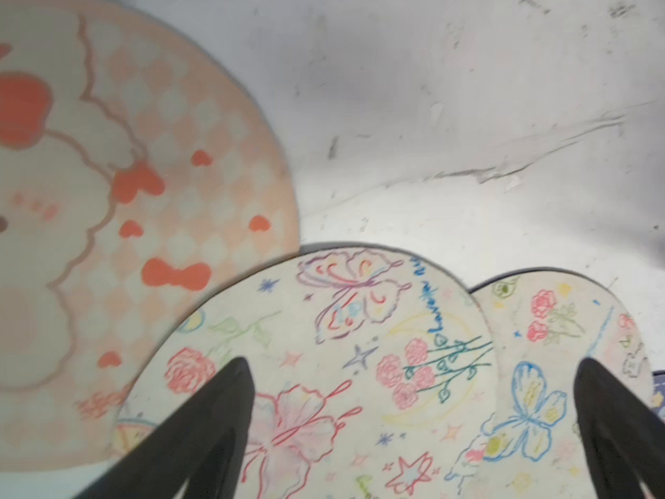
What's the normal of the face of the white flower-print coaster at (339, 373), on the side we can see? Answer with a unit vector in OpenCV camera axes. [0.06, 0.31, -0.95]
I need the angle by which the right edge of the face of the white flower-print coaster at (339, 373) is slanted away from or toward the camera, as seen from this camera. 7° away
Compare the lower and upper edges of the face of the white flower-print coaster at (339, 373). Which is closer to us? upper
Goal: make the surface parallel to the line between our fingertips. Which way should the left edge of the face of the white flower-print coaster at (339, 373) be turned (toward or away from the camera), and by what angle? turn it 17° away from the camera
